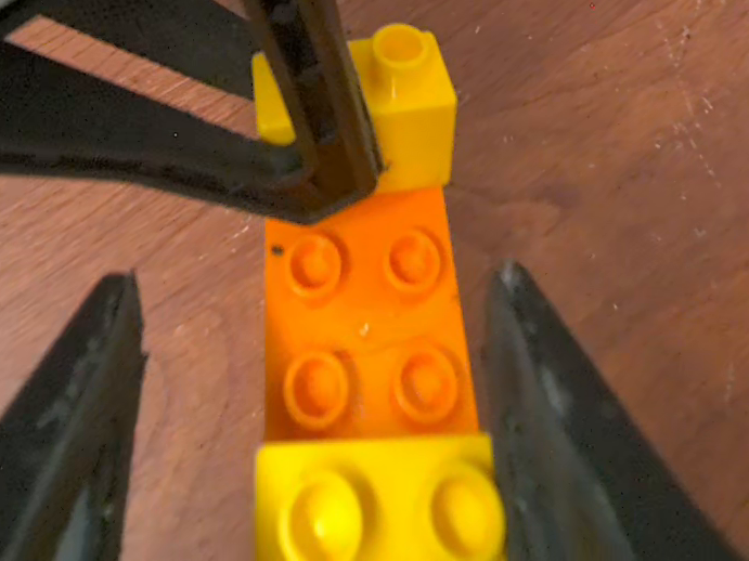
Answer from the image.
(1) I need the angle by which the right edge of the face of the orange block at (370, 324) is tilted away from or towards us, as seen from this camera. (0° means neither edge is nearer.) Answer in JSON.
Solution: {"direction": "away", "degrees": 4}
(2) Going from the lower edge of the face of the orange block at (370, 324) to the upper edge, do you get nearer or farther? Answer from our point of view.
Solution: farther
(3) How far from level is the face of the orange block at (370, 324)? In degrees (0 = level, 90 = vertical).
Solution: 2°
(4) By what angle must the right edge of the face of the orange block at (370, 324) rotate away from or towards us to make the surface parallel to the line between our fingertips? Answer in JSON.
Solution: {"turn": "towards", "degrees": 1}
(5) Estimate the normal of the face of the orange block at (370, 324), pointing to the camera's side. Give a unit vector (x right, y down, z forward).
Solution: x=0.08, y=-0.32, z=-0.94
